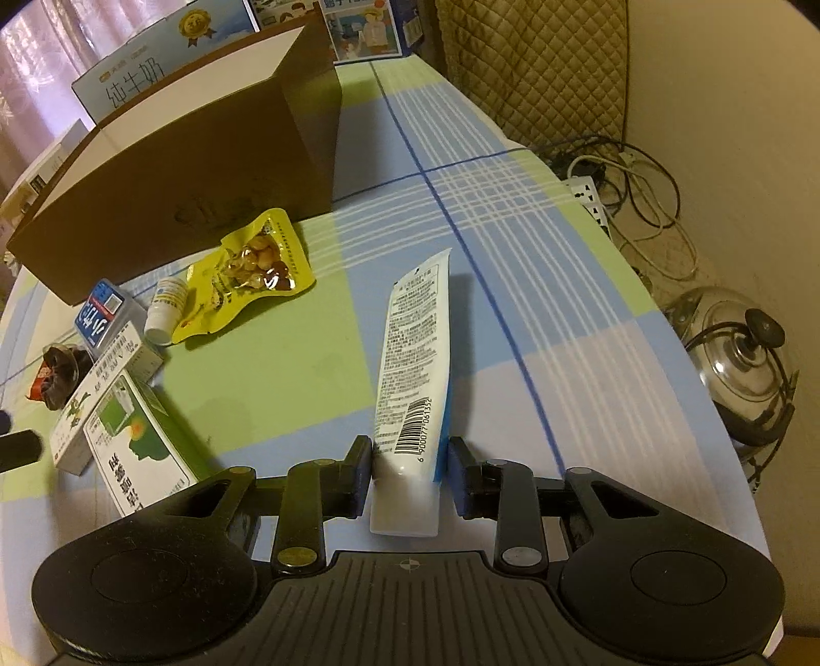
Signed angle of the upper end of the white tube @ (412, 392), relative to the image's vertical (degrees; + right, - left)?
3

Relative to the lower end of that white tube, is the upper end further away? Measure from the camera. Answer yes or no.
yes

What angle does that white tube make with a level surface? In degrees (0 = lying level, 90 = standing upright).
7 degrees

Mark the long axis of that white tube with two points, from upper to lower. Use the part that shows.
(419, 247) and (405, 537)

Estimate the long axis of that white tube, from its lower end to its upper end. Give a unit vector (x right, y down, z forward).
x=0.05, y=-0.79, z=0.61

